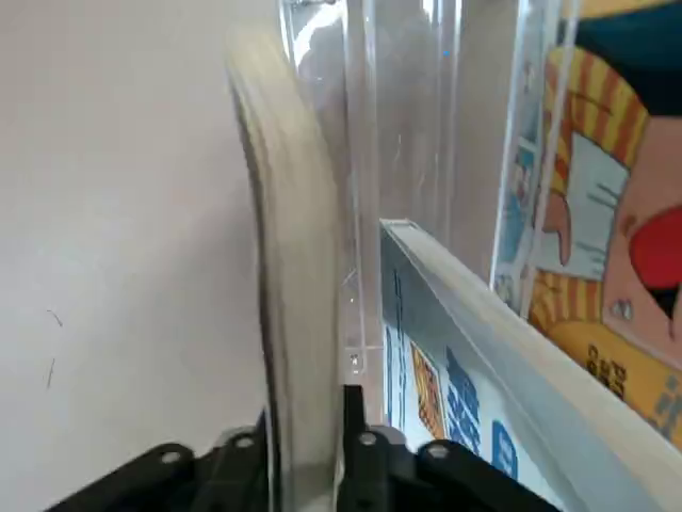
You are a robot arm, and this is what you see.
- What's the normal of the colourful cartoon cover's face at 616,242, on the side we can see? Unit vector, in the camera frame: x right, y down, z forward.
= (-0.98, 0.13, -0.14)
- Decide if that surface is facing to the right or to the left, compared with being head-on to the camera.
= Left.
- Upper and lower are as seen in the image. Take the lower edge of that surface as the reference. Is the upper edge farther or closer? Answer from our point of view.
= Closer.
